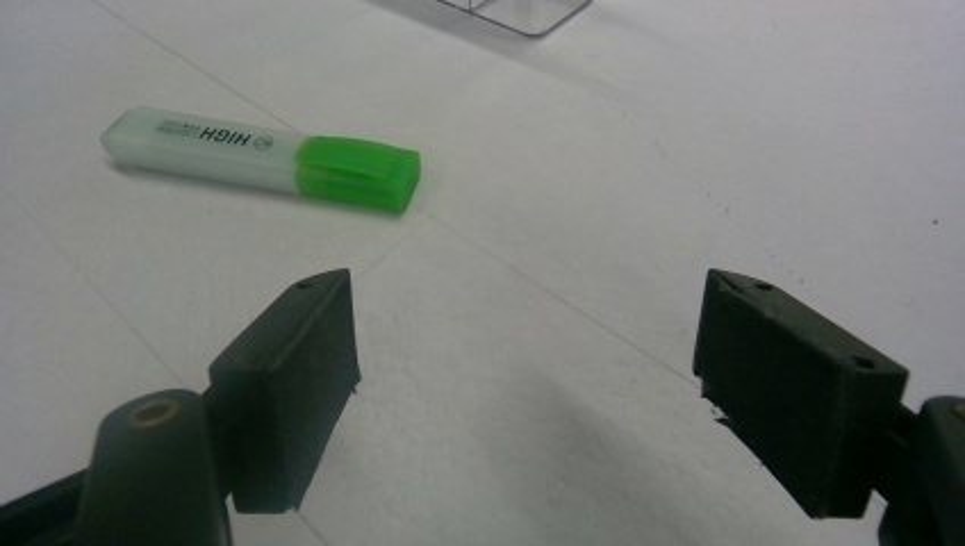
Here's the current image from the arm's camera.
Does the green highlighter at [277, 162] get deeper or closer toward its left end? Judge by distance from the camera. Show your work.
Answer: Ends: left [101, 130]; right [418, 186]
Axis, right to left (right, down, forward): x=-0.97, y=-0.19, z=0.13
Result: Deeper.
